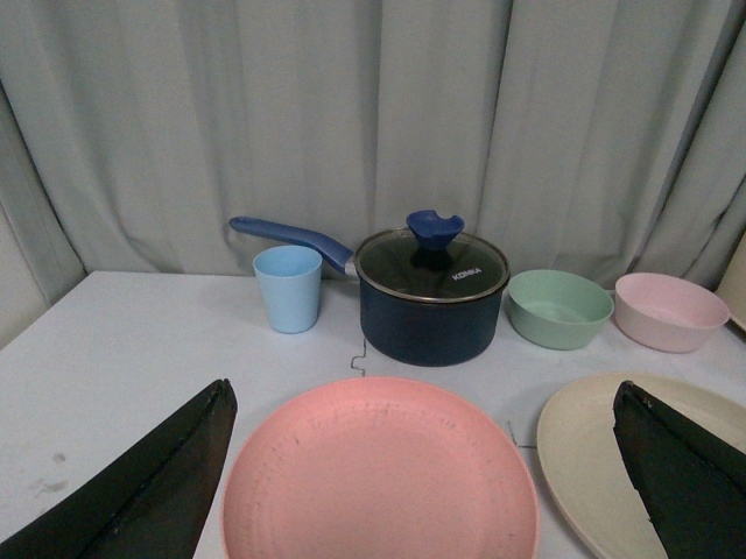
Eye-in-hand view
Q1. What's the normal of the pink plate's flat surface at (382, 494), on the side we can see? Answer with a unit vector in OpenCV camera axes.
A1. x=0.02, y=-0.86, z=-0.51

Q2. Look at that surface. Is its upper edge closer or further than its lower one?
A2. Further

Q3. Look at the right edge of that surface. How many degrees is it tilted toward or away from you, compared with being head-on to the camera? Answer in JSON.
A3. {"direction": "away", "degrees": 2}

